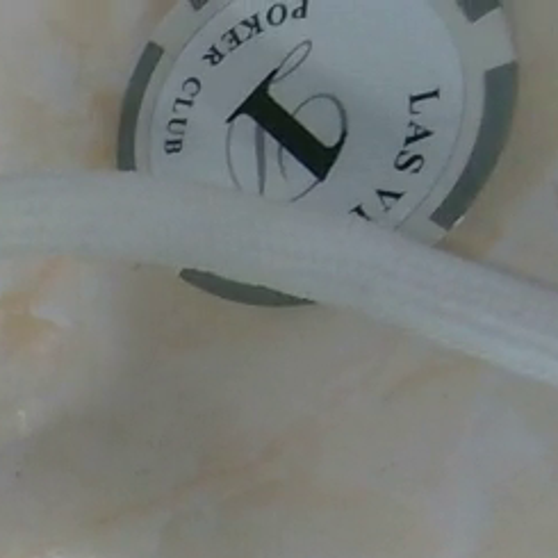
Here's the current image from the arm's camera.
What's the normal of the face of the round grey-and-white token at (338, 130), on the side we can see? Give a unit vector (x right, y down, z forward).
[-0.24, 0.15, -0.96]
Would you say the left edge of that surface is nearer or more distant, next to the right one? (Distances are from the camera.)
more distant
